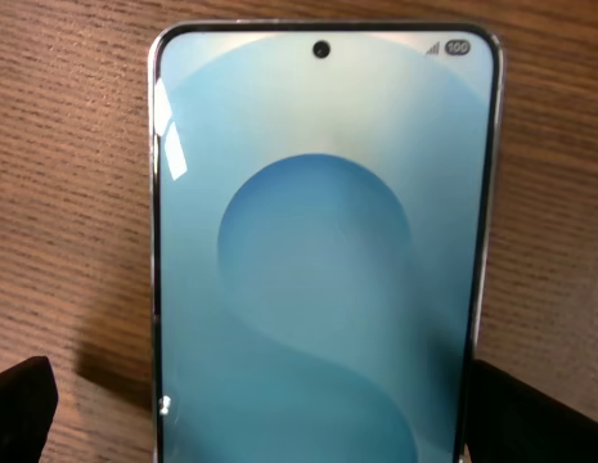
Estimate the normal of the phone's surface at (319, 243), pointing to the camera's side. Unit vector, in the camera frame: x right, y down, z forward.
x=0.02, y=0.15, z=-0.99
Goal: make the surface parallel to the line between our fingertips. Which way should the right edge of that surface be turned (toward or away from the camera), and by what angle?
Turn it 4° away from the camera
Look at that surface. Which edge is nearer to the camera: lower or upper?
The upper edge
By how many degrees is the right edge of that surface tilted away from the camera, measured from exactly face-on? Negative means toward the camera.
4
